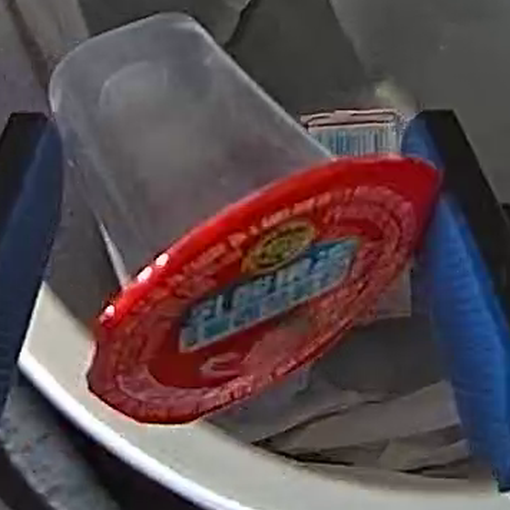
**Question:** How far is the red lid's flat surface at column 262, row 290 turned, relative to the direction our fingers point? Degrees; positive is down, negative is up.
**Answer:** 18

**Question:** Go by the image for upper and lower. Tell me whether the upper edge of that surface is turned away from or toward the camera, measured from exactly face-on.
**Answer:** toward

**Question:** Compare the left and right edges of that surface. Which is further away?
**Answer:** right

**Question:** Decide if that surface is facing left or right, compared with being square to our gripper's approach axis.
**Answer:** right

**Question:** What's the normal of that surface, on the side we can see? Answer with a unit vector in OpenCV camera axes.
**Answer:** x=0.48, y=0.74, z=-0.48

